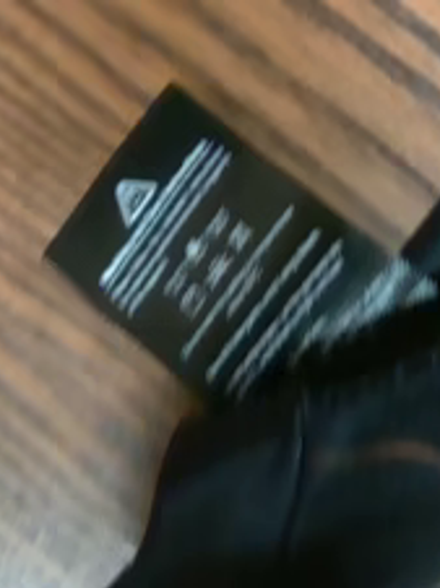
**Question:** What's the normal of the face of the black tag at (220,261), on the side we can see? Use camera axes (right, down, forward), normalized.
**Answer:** (-0.08, 0.03, -1.00)

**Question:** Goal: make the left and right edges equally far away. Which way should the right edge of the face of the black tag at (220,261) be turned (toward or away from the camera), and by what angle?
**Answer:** Turn it 5 deg away from the camera

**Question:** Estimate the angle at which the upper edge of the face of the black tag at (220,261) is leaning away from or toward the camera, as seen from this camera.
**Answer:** 0 deg

